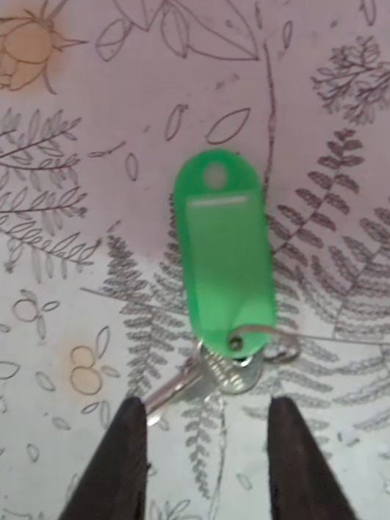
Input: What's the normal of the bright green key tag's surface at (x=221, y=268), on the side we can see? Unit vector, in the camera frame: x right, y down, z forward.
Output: [-0.13, 0.32, -0.94]
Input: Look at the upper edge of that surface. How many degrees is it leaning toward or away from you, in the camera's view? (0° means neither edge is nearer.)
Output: Toward by 19 degrees
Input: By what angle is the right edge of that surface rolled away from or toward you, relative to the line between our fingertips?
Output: Toward by 7 degrees
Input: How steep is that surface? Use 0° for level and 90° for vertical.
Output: 3 degrees
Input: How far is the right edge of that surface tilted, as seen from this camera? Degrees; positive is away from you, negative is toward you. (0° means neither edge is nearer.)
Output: -5
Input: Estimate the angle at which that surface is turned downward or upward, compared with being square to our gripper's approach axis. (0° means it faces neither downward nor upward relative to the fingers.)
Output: Up by 21 degrees
